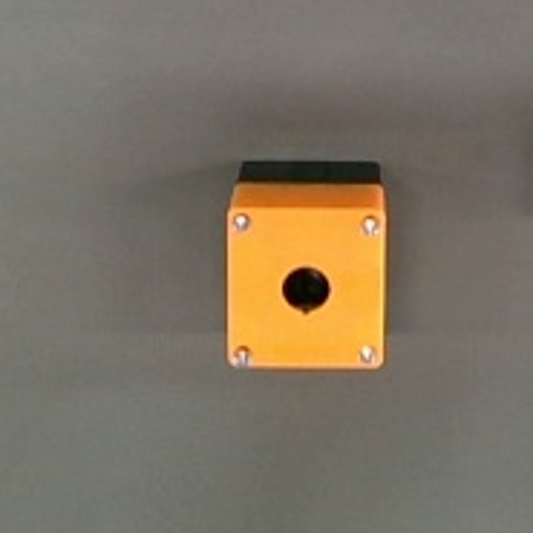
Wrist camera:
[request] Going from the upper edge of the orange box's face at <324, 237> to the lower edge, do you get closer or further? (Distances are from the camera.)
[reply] Further
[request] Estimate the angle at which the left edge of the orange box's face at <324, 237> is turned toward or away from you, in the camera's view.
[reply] 1 degree away
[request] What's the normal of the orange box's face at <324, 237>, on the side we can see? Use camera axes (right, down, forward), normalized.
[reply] (-0.07, 0.41, -0.91)
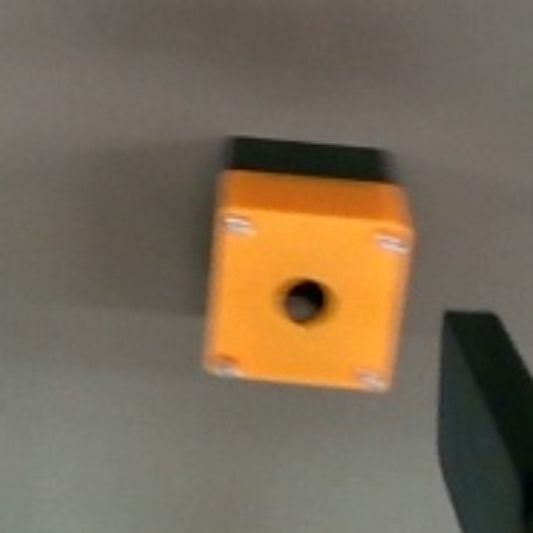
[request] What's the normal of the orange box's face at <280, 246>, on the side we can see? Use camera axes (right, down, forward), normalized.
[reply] (0.00, 0.53, -0.85)
